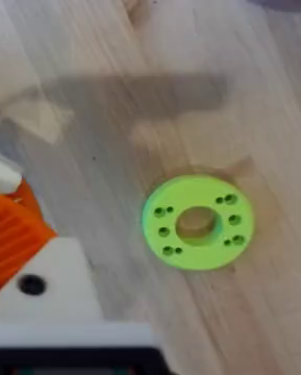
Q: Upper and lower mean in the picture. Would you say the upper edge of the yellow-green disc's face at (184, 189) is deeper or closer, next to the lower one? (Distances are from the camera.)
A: closer
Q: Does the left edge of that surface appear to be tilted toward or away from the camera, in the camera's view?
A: toward
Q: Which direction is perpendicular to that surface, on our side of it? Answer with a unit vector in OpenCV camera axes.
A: (0.17, 0.24, -0.96)
